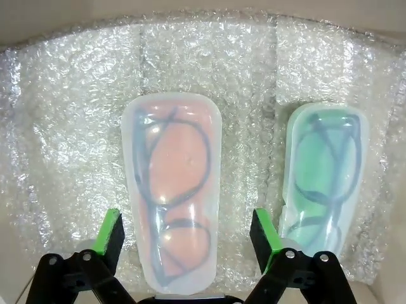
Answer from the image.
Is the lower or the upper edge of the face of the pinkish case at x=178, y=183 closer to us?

Upper

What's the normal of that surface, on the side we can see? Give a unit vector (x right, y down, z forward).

x=0.03, y=0.31, z=-0.95

